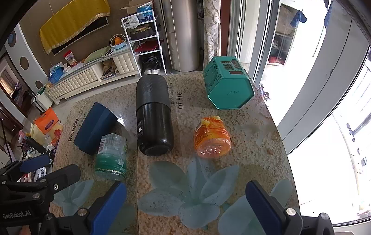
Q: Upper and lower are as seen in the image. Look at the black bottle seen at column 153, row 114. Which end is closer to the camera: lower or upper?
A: The lower end.
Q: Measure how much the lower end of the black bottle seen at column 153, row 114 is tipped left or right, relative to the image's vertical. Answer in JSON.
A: {"direction": "right", "degrees": 4}
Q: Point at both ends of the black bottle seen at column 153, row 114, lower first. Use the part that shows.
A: column 156, row 155 and column 151, row 74
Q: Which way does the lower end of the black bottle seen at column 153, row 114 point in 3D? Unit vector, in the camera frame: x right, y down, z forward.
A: (0.16, 0.85, -0.50)
